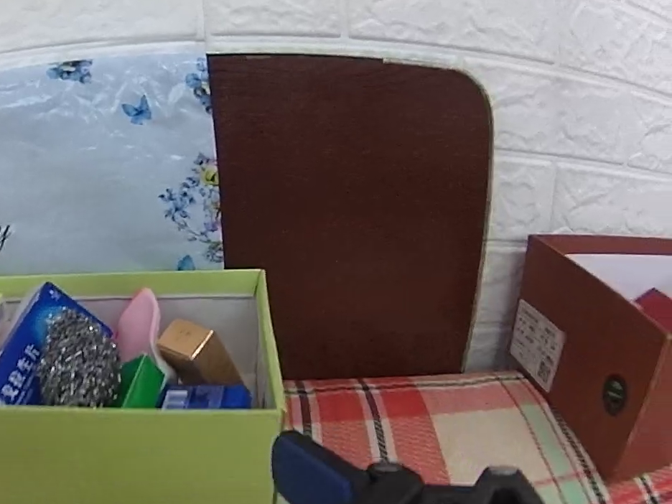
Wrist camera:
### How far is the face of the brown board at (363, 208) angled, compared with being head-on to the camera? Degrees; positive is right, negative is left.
16

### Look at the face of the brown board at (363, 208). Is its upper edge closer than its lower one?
Yes.

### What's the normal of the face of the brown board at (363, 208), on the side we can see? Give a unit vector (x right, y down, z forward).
x=0.21, y=0.30, z=-0.93

